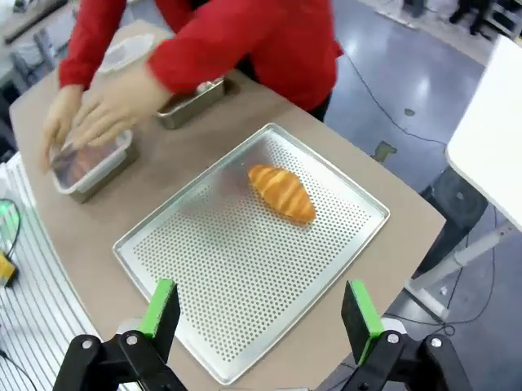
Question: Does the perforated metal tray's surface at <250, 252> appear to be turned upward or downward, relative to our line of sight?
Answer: up

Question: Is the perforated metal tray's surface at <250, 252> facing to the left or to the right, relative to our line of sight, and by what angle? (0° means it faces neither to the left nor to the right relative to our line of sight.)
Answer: 3° left

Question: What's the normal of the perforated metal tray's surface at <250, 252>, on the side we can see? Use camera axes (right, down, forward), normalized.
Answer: x=-0.02, y=-0.49, z=-0.87

